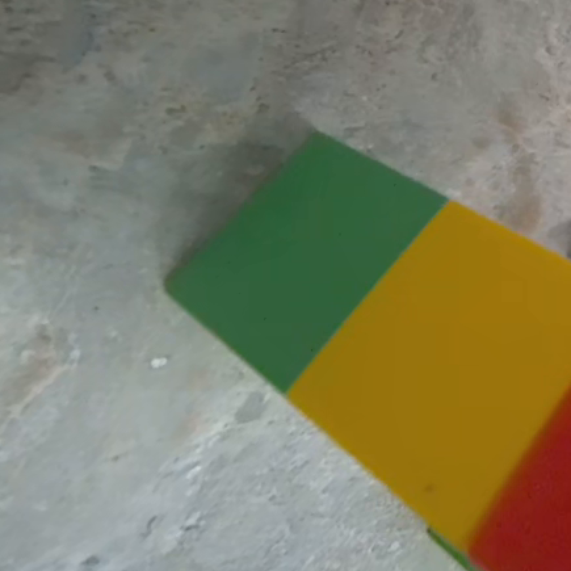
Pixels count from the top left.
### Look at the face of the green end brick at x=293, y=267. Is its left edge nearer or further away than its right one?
Further away.

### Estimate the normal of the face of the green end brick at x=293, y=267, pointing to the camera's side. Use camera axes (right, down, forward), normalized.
x=-0.64, y=-0.51, z=-0.57

